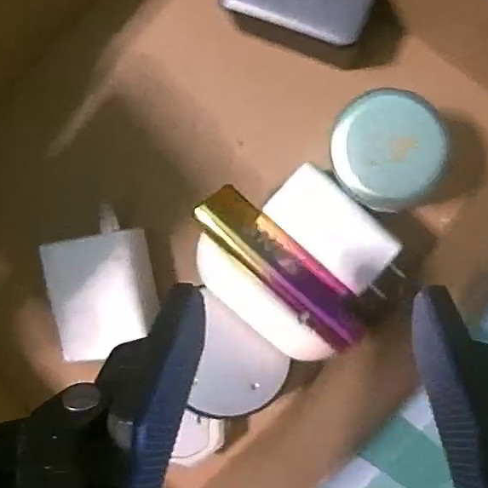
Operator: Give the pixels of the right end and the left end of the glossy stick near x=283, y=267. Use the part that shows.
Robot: x=362, y=336 and x=206, y=196
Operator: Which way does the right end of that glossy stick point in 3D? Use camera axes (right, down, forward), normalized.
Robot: (0.73, 0.67, -0.12)
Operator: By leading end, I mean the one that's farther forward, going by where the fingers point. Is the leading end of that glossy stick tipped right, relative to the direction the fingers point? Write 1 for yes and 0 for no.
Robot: 0
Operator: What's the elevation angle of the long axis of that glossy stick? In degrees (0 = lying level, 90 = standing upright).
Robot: 2 deg.
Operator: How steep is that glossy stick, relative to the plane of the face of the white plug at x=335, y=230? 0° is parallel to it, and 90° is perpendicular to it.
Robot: 2 deg.
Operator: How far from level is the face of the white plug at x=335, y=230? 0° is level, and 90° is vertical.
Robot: 2 deg.
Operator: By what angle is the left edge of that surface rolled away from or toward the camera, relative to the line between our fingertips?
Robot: 5 deg away.
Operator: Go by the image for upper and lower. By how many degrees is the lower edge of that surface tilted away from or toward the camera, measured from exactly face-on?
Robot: 4 deg away.
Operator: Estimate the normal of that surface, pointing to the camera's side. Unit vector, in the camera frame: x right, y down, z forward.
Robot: (-0.20, 0.09, -0.98)
